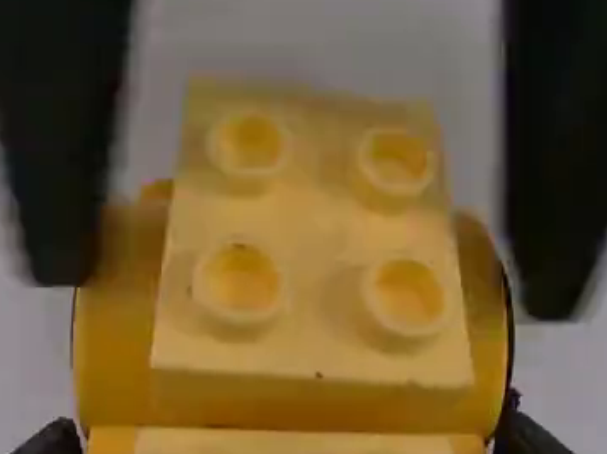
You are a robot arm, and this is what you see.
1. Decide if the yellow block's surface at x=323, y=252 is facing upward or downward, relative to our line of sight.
upward
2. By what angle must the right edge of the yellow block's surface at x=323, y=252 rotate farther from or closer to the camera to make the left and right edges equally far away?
turn it 5 deg closer to the camera
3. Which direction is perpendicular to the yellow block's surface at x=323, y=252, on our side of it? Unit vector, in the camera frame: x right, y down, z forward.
x=0.04, y=-0.50, z=-0.87
